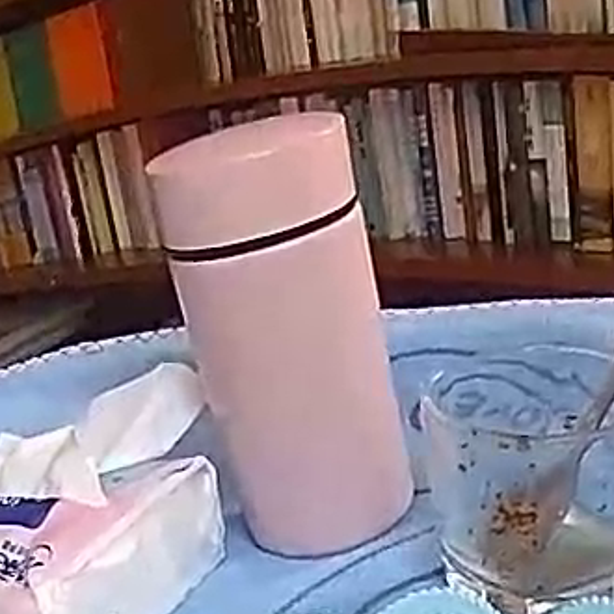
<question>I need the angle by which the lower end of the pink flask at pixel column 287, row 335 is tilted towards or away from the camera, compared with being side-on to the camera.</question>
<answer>24° away from the camera</answer>
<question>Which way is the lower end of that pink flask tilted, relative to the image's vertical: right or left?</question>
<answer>Right</answer>
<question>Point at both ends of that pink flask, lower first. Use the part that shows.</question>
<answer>column 334, row 551 and column 247, row 123</answer>
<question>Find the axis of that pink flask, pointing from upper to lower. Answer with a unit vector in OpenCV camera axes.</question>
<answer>(0.19, 0.91, 0.37)</answer>
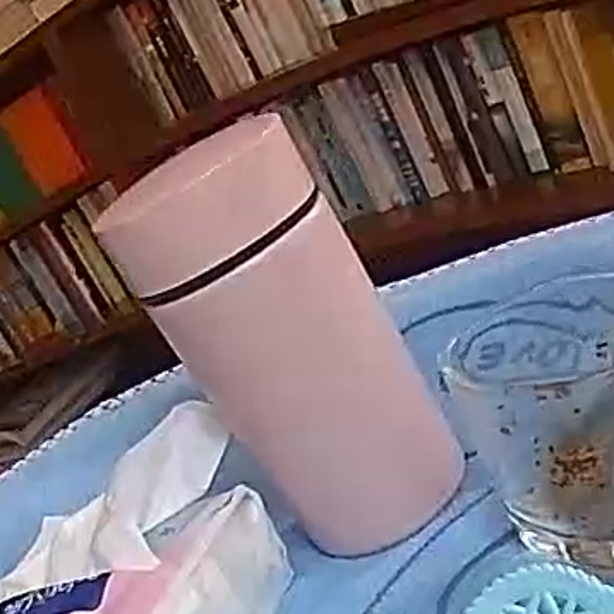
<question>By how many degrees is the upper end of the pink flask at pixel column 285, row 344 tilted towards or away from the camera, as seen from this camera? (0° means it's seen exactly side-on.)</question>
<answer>24° towards the camera</answer>
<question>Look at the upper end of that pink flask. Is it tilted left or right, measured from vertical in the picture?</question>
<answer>Left</answer>
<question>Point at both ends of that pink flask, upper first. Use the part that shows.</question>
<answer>column 163, row 162 and column 411, row 531</answer>
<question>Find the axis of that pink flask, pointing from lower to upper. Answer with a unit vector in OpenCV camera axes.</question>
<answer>(-0.50, -0.78, -0.37)</answer>
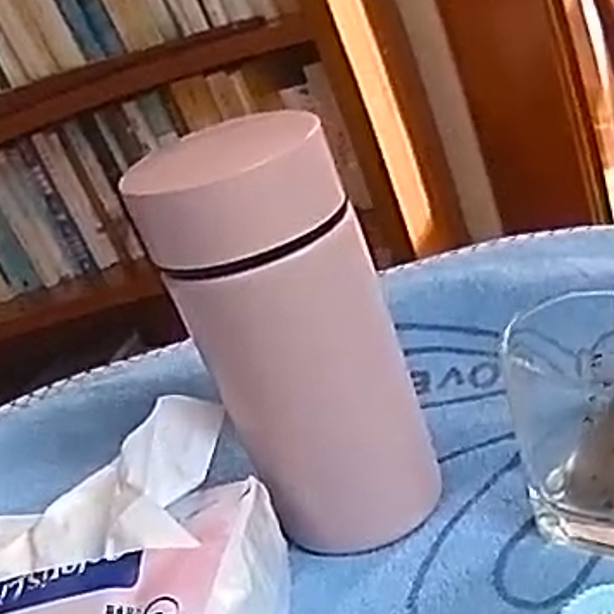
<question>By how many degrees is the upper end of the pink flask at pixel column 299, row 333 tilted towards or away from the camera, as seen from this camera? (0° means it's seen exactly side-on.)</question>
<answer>31° towards the camera</answer>
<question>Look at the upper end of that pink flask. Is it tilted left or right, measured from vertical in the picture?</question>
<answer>Left</answer>
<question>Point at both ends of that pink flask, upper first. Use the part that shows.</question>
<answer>column 216, row 123 and column 378, row 548</answer>
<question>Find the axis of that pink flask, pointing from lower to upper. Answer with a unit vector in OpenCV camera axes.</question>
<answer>(-0.29, -0.84, -0.47)</answer>
